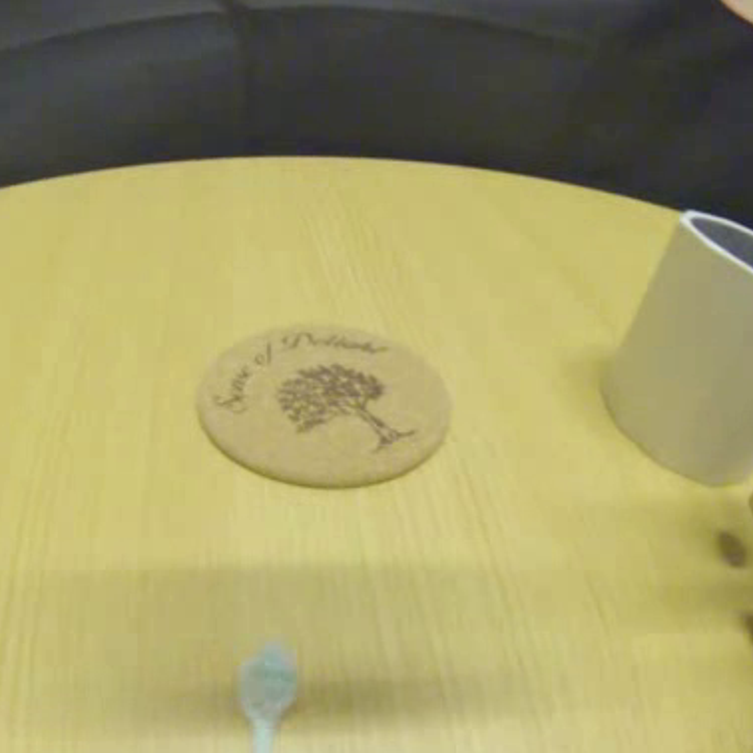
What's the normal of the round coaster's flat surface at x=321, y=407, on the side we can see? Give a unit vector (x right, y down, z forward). (0.11, -0.75, -0.65)
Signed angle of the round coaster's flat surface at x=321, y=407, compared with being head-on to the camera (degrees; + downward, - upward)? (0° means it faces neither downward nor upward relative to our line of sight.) -46
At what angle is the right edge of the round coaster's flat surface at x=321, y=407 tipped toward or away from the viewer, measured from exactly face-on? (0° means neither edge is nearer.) away by 4 degrees
